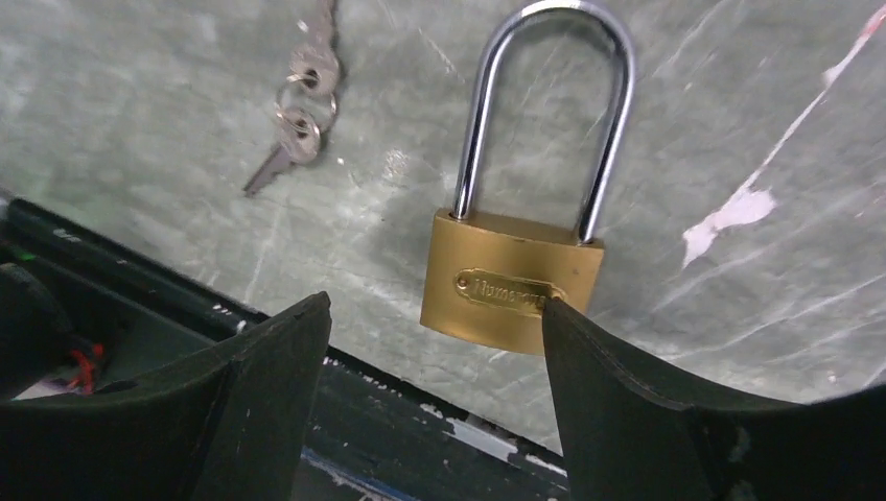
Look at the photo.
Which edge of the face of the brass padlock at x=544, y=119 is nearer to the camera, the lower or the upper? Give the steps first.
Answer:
Normal (right, down, forward): [-0.20, 0.41, -0.89]
Result: Upper
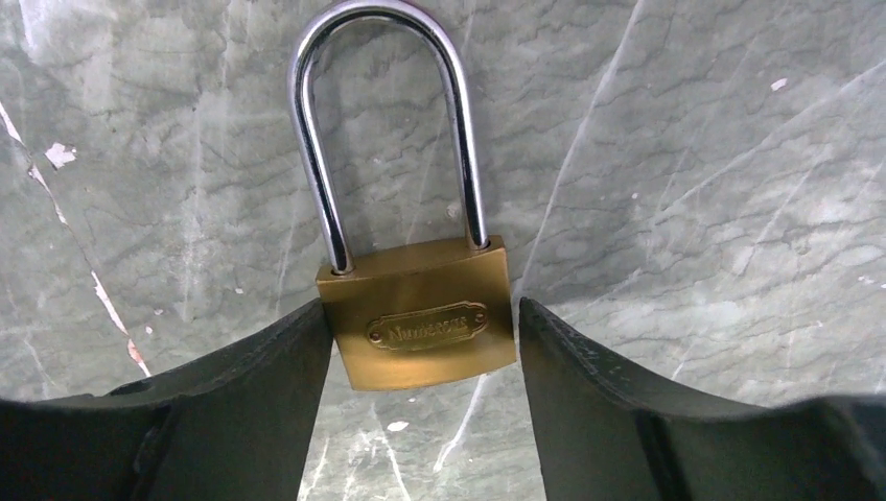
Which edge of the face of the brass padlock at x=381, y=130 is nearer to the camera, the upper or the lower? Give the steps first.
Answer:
Normal (right, down, forward): [0.06, 0.46, -0.88]
Result: Upper
